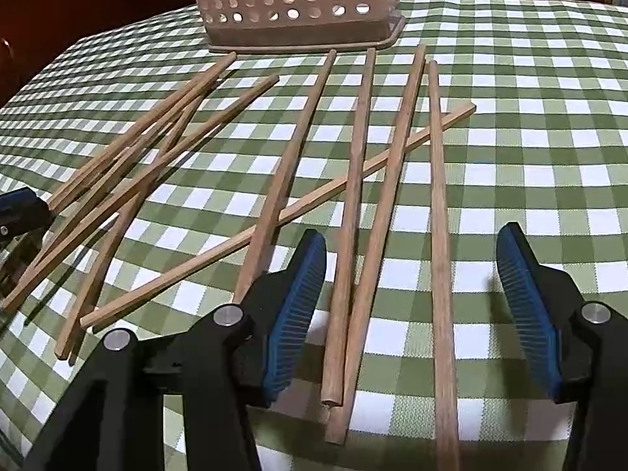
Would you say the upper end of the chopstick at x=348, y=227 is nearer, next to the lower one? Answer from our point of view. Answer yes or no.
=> no
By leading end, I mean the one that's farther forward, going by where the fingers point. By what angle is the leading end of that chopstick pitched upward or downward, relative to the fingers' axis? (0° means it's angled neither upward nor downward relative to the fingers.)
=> up by 24 degrees
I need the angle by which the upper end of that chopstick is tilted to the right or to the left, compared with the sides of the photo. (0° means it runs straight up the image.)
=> right by 6 degrees
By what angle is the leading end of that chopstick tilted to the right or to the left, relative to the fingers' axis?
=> left by 1 degree
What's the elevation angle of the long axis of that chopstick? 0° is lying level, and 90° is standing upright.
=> 1 degree
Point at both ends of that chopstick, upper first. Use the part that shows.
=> x=372, y=48 and x=332, y=405
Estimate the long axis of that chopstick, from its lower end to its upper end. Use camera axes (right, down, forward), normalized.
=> (0.15, -0.79, 0.59)
